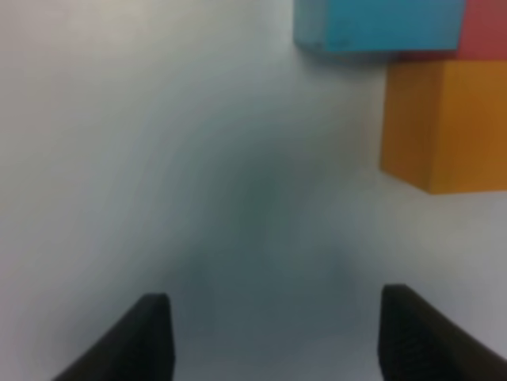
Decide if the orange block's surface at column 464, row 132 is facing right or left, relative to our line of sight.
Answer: Right.
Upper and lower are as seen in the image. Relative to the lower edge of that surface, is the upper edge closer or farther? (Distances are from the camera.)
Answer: Closer.
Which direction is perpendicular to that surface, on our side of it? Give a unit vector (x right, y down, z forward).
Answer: [0.15, 0.25, -0.96]
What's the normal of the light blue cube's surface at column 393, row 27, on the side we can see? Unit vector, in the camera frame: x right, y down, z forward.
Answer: [0.17, 0.31, -0.94]
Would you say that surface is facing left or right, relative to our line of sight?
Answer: Right.
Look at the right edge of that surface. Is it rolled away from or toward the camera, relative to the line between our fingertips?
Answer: Away.
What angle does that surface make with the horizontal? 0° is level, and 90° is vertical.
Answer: 4°.
